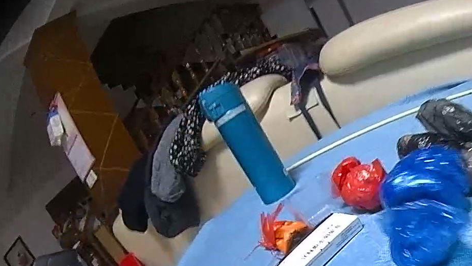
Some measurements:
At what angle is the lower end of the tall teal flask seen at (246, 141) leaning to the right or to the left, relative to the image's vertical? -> 31° right
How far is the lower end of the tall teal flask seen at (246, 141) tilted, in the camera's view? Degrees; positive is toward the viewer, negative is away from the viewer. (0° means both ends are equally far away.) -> -5
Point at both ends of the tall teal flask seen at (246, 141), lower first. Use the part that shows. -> (281, 198) and (212, 84)
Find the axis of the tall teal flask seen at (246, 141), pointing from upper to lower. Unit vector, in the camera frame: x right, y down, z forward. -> [0.54, 0.84, 0.05]
